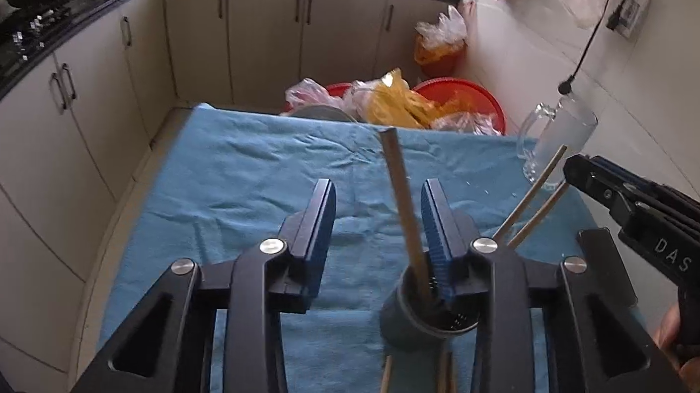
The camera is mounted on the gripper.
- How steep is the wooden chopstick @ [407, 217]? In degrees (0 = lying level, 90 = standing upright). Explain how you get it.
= Ends: upper [386, 128]; lower [428, 305]
Axis, lower to upper (right, down, forward): [-0.26, -0.88, -0.40]
Up: [0.13, -0.62, -0.78]
Result: 55 degrees
